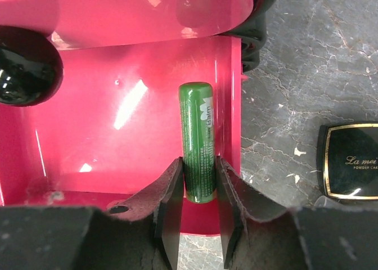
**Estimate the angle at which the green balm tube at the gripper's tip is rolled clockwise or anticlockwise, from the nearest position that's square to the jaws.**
Anticlockwise by 2°

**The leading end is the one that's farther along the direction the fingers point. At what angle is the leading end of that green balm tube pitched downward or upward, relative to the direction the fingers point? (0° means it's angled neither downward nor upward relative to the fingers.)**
Upward by 55°

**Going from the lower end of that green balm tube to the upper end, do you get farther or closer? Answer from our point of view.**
Closer

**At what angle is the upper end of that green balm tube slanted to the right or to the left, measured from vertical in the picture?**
To the left by 2°

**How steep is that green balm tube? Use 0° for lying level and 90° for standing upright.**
11°

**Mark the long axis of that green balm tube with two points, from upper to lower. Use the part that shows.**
column 196, row 82 and column 200, row 203

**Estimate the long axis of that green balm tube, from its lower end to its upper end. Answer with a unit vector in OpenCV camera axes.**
x=-0.05, y=-0.96, z=-0.26

